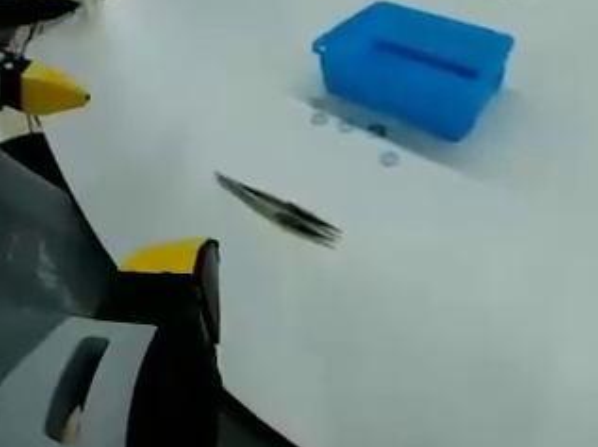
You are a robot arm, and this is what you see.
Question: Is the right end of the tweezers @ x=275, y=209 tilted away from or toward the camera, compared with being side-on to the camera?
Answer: toward the camera

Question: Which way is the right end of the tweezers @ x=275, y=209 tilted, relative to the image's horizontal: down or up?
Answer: down

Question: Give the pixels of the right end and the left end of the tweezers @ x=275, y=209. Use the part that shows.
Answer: x=338, y=239 and x=214, y=177

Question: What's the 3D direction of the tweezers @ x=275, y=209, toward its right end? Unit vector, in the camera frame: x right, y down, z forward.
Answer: x=0.81, y=0.37, z=-0.45

